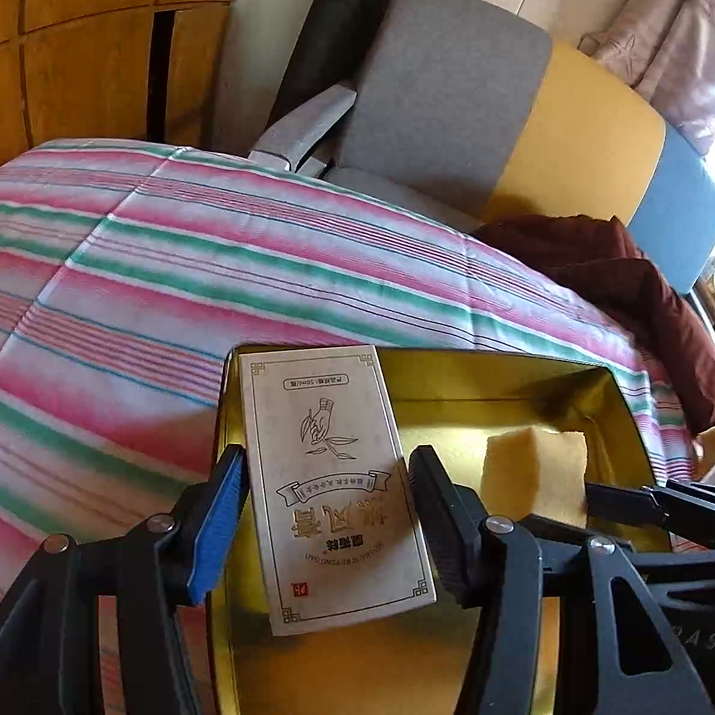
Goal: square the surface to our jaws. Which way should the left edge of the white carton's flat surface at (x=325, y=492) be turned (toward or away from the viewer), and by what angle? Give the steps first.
Normal (right, down, forward): (0.16, -0.51, -0.85)
Line between the fingertips: (0.99, 0.00, 0.10)
Result: Turn it away from the viewer by 4°.

